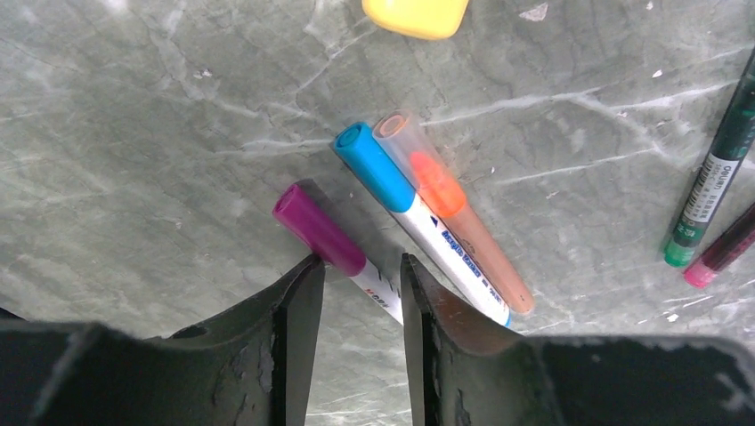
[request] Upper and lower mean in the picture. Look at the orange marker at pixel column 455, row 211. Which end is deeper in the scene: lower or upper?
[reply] lower
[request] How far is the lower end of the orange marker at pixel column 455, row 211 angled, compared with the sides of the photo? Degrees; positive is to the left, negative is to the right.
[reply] -36
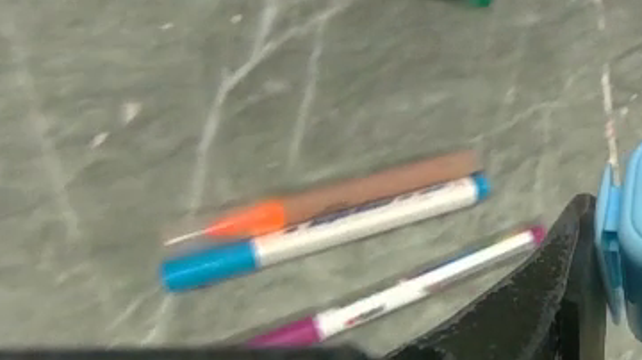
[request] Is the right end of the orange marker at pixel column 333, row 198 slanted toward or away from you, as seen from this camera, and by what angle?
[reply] 8 deg away
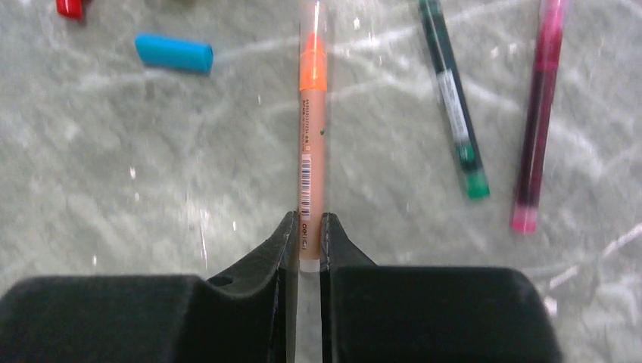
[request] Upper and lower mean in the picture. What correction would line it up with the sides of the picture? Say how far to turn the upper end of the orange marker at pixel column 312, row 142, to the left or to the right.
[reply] turn it 1 deg left
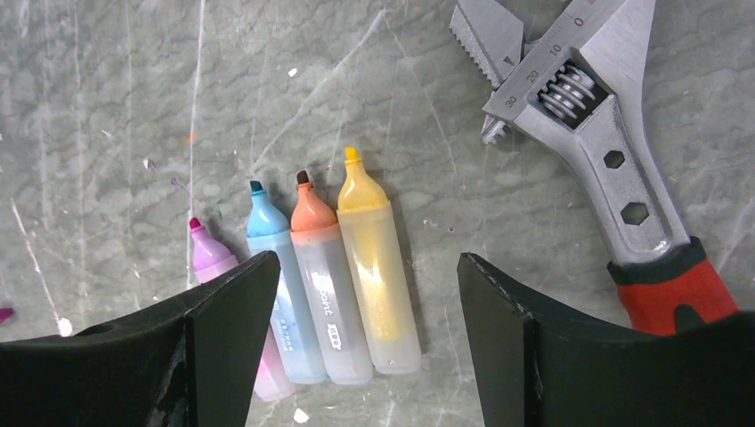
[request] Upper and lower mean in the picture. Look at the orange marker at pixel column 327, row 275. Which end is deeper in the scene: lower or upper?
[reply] lower
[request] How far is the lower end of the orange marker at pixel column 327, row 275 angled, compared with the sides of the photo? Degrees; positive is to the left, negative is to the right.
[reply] -13
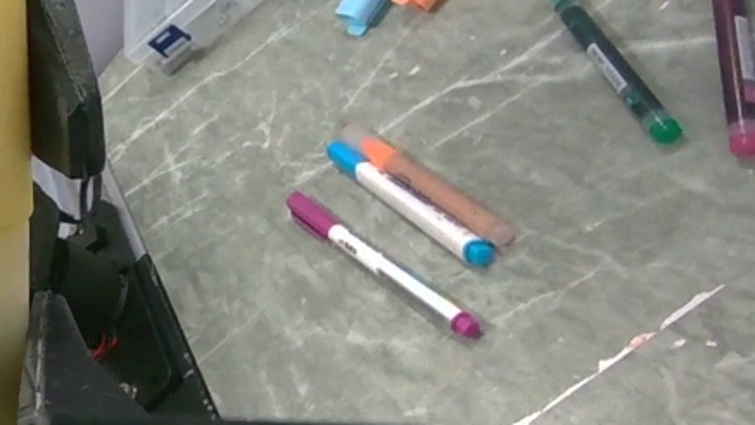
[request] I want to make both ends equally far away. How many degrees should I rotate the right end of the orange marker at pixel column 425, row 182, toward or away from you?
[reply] turn it 41 deg away from me
